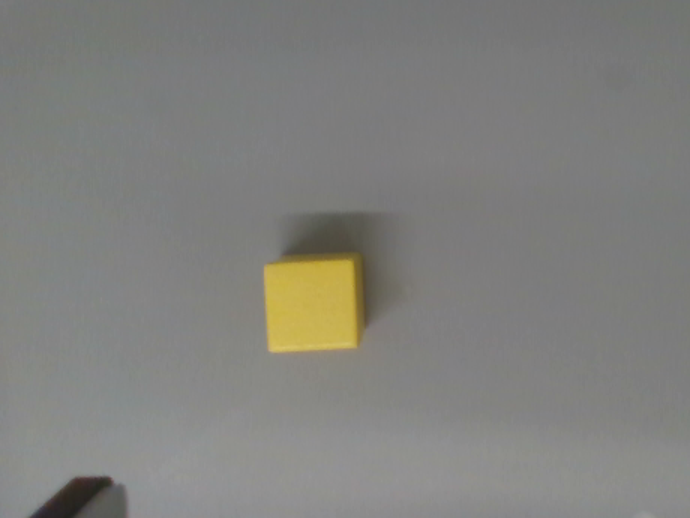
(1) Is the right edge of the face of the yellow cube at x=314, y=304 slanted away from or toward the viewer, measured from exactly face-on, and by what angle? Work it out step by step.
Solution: Normal (right, down, forward): [-0.07, 0.12, -0.99]
Result: Toward by 6 deg.
